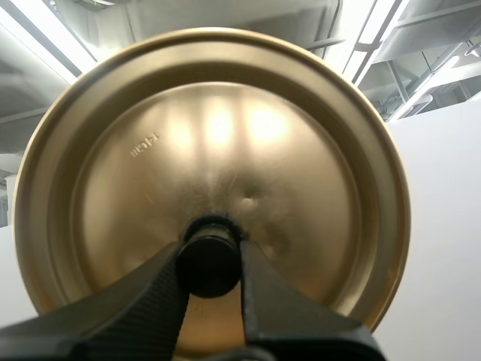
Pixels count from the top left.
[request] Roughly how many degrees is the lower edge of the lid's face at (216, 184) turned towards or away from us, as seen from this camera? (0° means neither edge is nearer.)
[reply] Away from us by 4°.
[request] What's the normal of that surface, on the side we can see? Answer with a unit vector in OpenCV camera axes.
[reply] x=-0.01, y=0.06, z=-1.00
